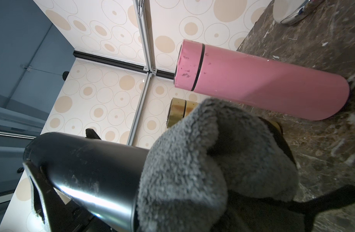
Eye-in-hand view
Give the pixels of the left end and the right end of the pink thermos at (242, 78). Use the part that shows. (176, 61) and (343, 105)
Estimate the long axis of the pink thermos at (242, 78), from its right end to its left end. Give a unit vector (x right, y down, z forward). x=-0.97, y=-0.23, z=-0.07
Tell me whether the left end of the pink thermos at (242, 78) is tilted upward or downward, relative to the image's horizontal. Up.
